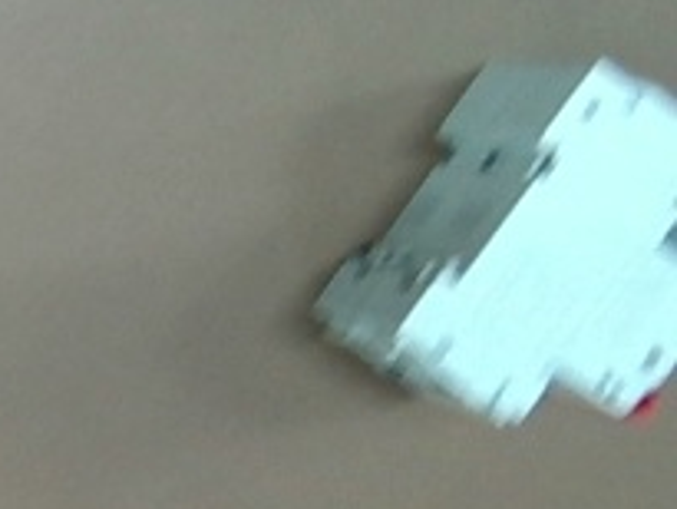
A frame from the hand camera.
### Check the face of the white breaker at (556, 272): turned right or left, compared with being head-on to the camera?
right

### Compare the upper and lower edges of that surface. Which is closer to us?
upper

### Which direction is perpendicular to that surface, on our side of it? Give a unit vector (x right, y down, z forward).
x=0.53, y=0.16, z=-0.83

